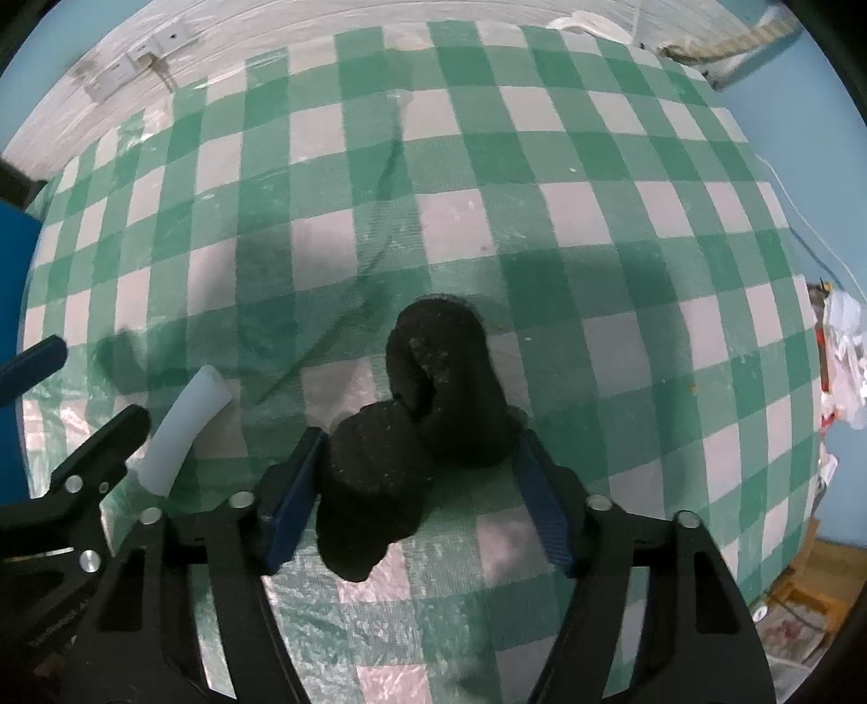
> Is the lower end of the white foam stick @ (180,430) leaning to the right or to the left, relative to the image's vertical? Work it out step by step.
Ends: lower (147,489); upper (219,372)
Result: Left
